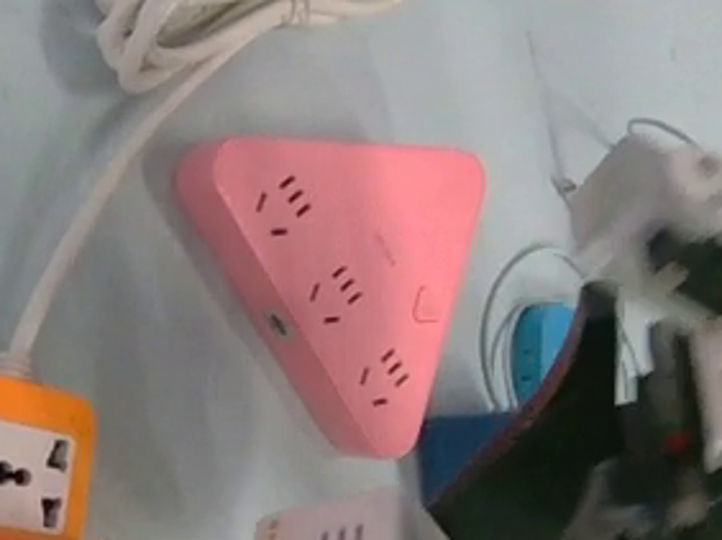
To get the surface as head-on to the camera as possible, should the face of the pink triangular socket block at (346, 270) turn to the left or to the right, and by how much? turn it to the left by 37 degrees
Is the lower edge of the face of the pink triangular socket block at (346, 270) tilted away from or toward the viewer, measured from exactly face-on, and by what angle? toward the viewer by 3 degrees
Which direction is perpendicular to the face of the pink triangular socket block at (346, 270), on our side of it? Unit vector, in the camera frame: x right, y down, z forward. [0.60, -0.05, -0.80]
